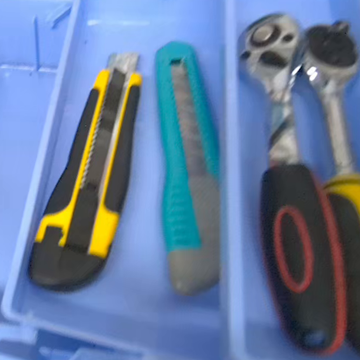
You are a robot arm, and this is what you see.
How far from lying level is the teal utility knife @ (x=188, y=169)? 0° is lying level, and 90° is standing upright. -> 1°
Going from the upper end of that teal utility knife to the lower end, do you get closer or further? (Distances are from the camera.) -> closer
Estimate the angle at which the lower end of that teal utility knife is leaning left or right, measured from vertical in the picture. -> right by 4°
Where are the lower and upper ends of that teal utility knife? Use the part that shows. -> (x=198, y=295) and (x=178, y=40)
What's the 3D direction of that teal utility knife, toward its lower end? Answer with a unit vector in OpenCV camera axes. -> x=0.06, y=0.85, z=-0.53
